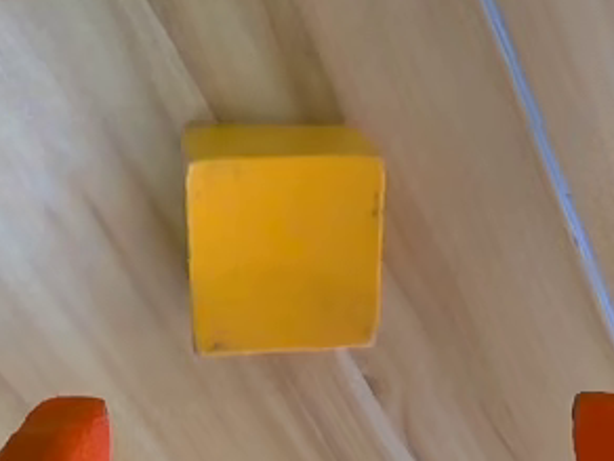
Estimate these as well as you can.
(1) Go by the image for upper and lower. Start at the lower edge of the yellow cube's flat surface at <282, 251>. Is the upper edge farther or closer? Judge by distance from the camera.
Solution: closer
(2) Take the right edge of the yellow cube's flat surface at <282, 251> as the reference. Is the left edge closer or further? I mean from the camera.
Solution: closer
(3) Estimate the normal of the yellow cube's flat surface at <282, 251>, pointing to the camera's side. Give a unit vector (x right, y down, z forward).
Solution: (0.18, 0.26, -0.95)
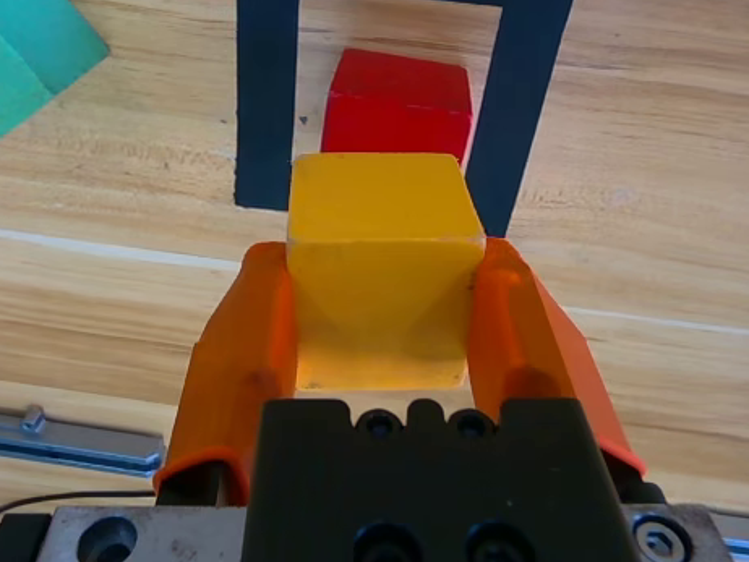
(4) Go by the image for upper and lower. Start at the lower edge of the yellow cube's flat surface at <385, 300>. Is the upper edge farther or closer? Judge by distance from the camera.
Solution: closer
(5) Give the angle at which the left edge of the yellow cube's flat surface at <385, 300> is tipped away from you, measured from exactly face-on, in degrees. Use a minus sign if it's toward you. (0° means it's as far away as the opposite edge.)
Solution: -4
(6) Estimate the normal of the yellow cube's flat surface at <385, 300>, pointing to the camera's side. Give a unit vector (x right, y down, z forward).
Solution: (0.04, 0.64, -0.77)
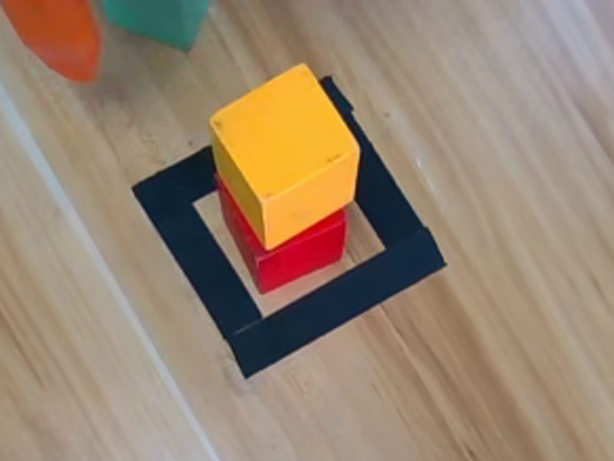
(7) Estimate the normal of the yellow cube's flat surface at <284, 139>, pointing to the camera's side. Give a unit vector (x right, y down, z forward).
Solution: (0.00, -0.41, -0.91)
